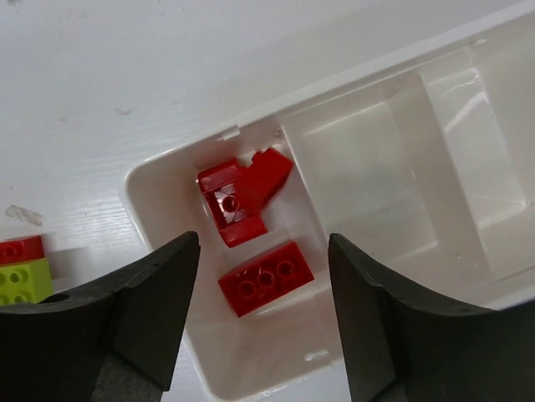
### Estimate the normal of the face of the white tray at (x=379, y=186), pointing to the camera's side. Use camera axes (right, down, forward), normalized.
x=0.00, y=0.06, z=-1.00

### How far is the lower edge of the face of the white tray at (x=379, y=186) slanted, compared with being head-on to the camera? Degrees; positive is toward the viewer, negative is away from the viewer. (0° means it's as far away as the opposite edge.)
-1

